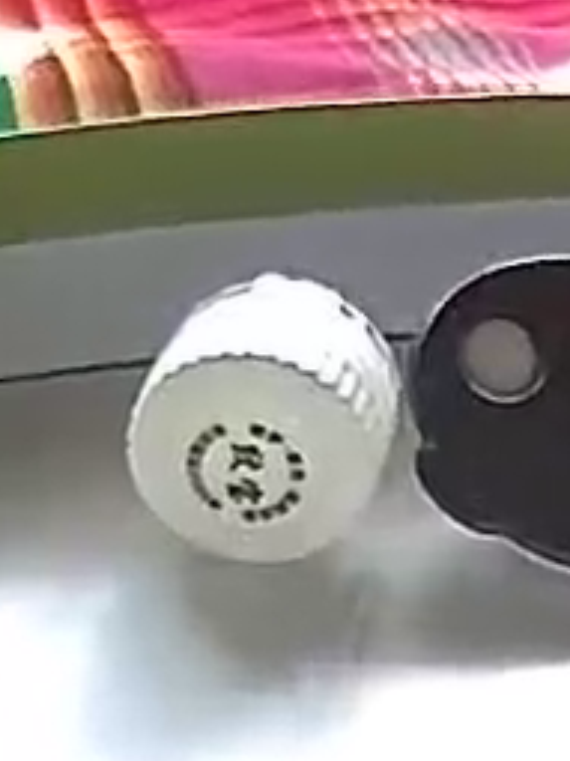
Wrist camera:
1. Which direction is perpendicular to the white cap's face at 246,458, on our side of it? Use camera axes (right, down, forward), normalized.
x=-0.19, y=0.43, z=-0.88
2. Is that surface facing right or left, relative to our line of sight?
left
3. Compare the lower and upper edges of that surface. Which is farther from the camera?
lower
